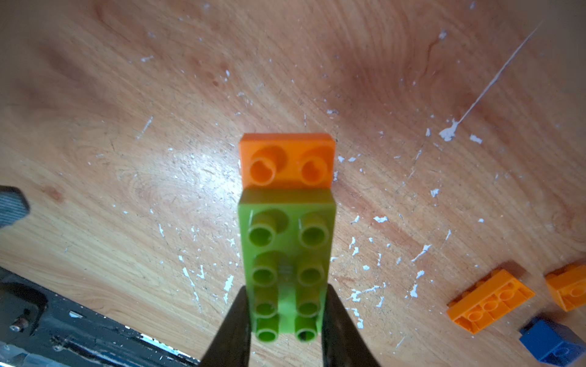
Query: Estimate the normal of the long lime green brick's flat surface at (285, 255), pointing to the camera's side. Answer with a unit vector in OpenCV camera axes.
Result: x=0.03, y=0.40, z=-0.92
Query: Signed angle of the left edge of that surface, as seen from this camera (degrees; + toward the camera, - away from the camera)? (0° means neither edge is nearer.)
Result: 0
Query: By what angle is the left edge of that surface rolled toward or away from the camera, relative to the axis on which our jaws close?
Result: 1 deg toward
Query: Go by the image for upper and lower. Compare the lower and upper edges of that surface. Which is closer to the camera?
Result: upper
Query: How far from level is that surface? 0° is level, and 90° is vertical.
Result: 2 deg
